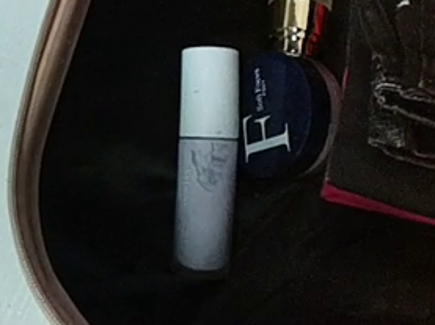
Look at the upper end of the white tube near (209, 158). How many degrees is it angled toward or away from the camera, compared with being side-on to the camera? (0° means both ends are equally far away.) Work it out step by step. Ends: upper (212, 47); lower (201, 269)
Axis, lower to upper (right, down, forward): [0.05, -1.00, -0.02]
Result: toward by 1°
